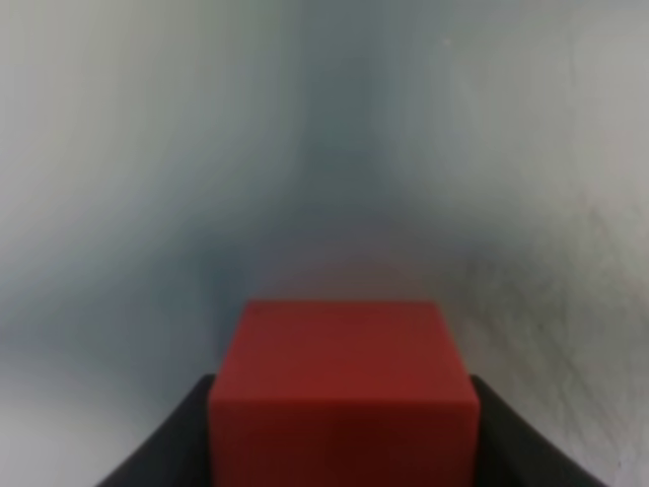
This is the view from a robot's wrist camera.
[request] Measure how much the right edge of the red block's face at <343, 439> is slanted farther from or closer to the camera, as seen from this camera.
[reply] Farther by 2°
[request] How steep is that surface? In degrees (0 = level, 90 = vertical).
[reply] 8°
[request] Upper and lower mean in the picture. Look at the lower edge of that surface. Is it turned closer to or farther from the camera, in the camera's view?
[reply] Farther
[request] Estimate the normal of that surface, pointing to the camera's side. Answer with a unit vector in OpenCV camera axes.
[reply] (0.01, 0.15, -0.99)
